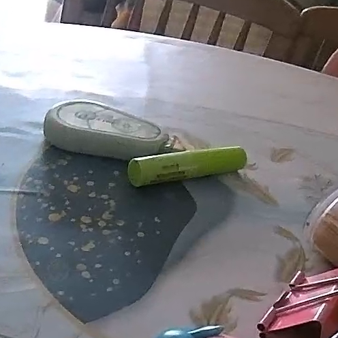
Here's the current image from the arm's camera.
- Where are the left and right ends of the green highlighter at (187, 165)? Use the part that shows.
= (127, 175) and (247, 157)
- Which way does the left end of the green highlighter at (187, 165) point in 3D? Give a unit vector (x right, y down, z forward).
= [-0.83, 0.12, -0.54]
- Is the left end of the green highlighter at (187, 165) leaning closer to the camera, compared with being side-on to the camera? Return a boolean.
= true
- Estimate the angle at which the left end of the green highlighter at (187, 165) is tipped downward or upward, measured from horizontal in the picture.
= downward by 8 degrees
